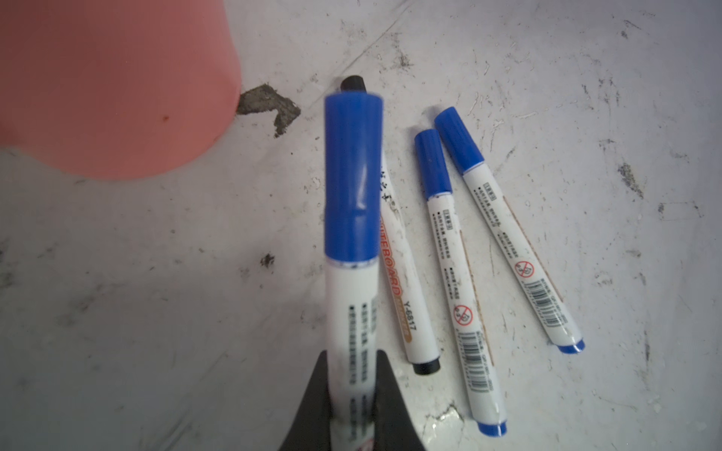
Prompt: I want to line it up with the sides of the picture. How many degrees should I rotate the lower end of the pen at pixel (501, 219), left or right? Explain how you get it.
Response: Ends: lower (573, 353); upper (442, 111)
Result: turn it left by 28°

